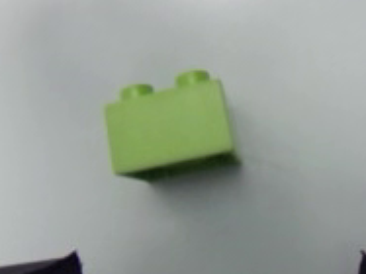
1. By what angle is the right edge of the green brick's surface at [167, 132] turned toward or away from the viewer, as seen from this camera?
toward the viewer by 13°
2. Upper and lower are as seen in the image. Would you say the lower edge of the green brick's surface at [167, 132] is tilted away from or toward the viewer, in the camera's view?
toward the viewer
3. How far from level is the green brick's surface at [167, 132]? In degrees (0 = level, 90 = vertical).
1°
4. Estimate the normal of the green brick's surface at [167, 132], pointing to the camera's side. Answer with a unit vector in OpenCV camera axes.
(-0.19, -0.13, -0.97)
